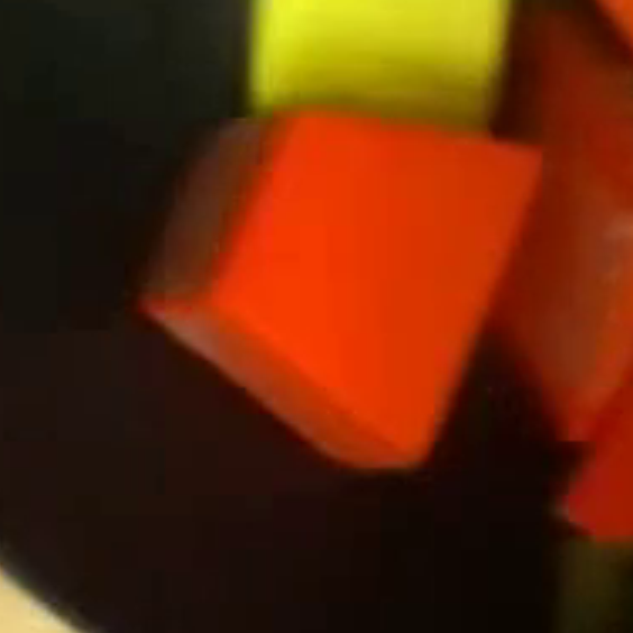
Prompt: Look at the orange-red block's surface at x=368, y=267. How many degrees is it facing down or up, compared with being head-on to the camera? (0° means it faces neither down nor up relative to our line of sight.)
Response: 7 deg down

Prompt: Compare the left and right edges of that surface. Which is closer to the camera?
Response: The left edge

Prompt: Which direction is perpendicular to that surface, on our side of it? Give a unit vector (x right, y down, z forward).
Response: (0.28, 0.13, -0.95)

